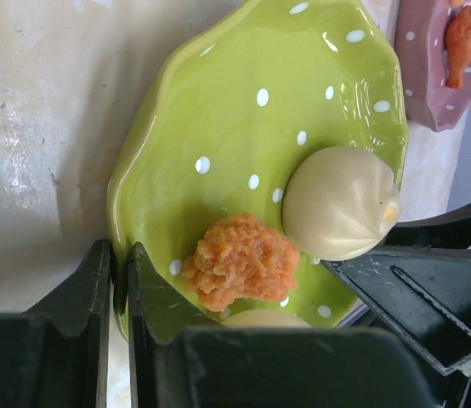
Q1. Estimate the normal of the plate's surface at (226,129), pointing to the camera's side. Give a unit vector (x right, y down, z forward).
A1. (0.75, 0.23, -0.62)

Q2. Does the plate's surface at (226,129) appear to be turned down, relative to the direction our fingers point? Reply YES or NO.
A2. NO

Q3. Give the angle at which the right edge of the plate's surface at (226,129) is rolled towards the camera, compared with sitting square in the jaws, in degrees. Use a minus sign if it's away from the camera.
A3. -32

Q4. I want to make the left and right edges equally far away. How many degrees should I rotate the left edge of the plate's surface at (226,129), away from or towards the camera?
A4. turn it away from the camera by 48°

